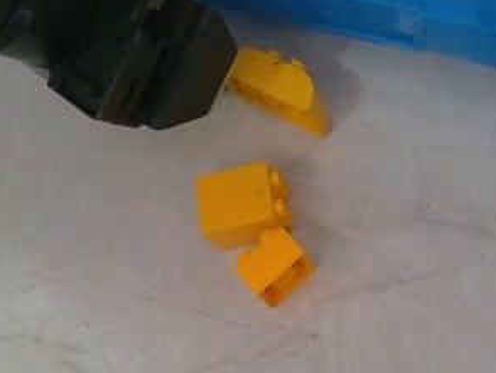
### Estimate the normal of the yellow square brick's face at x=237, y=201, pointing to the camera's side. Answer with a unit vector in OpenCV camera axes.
(-0.28, -0.39, -0.88)

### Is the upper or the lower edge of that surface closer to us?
the lower edge

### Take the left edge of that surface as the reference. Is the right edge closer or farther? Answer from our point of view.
closer

